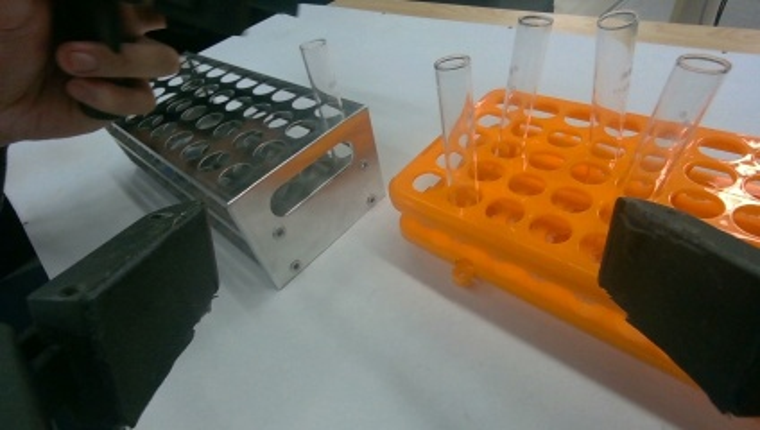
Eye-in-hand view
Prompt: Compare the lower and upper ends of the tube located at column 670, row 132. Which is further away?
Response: lower

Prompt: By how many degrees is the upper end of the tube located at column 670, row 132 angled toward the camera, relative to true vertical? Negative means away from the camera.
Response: 12

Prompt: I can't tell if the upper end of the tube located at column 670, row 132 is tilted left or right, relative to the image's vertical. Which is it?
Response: right

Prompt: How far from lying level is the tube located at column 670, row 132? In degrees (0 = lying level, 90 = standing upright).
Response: 78 deg

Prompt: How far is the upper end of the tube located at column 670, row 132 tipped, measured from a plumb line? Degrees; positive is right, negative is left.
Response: 1

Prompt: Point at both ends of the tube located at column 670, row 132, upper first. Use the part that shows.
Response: column 704, row 55 and column 640, row 199

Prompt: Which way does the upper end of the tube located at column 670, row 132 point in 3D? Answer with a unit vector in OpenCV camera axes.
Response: x=-0.28, y=-0.55, z=-0.79

